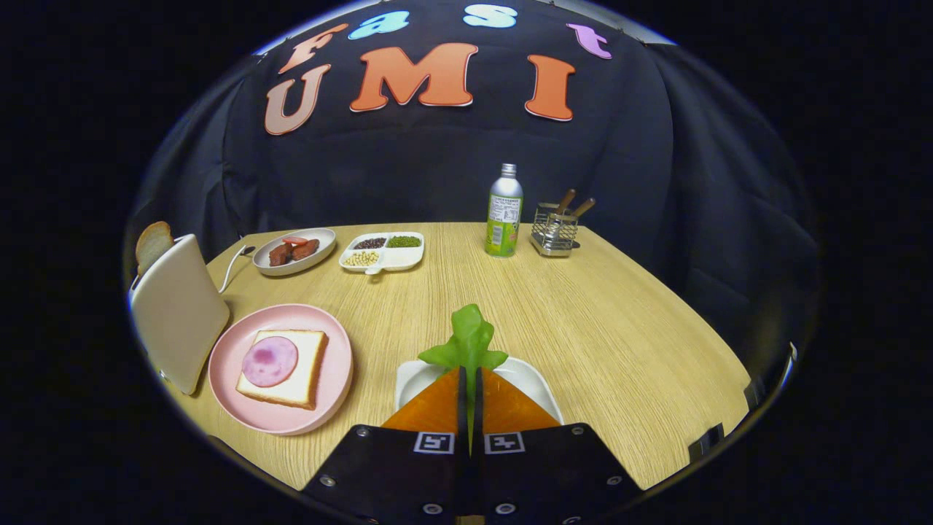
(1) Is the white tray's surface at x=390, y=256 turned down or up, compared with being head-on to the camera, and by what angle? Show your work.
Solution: Normal (right, down, forward): [0.04, -0.87, -0.50]
Result: up by 63°
